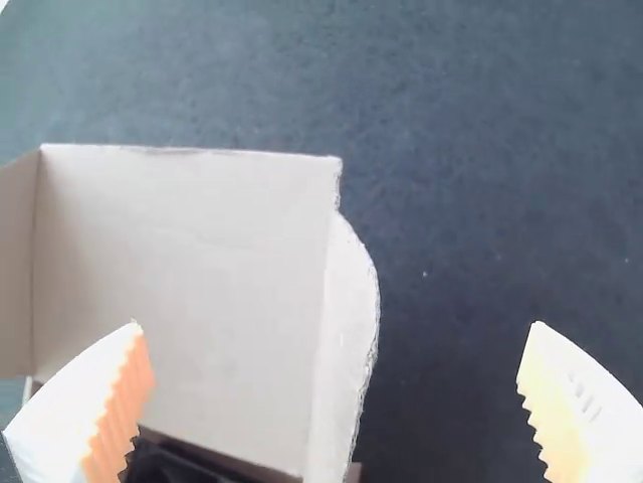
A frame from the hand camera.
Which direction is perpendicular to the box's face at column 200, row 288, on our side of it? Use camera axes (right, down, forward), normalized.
x=-0.30, y=-0.03, z=-0.95
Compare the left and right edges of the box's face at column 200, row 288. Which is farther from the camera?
Left.
